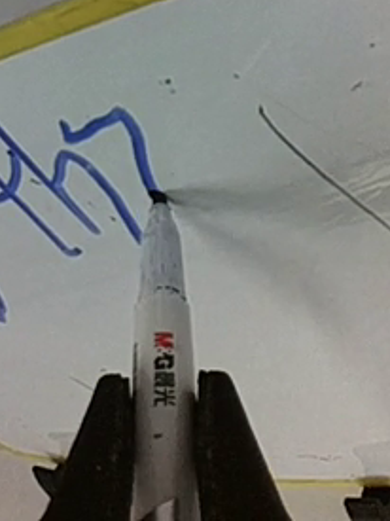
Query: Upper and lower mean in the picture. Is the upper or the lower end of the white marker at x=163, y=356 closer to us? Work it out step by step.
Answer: Ends: upper x=161, y=192; lower x=166, y=520
Axis, lower to upper (right, down, forward): [-0.05, -0.55, 0.83]
Result: Lower
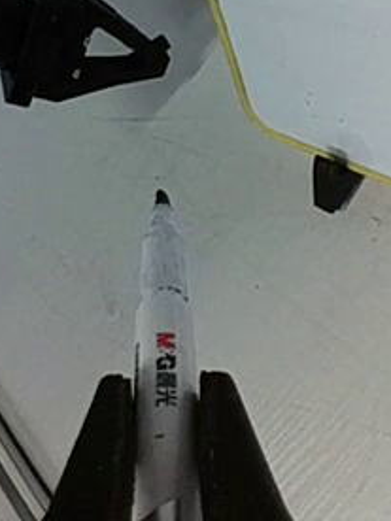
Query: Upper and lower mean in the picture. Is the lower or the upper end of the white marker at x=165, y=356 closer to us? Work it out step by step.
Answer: Ends: upper x=163, y=191; lower x=168, y=520
Axis, lower to upper (right, down, forward): [-0.05, -0.63, 0.77]
Result: Lower
